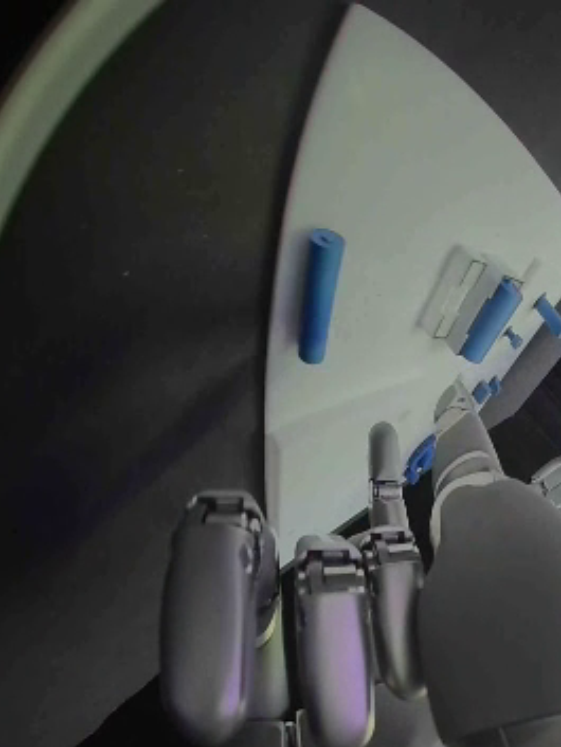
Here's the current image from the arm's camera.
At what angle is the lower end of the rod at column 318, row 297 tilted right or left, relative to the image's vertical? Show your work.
Ends: lower column 310, row 363; upper column 329, row 230
Result: 8 deg left
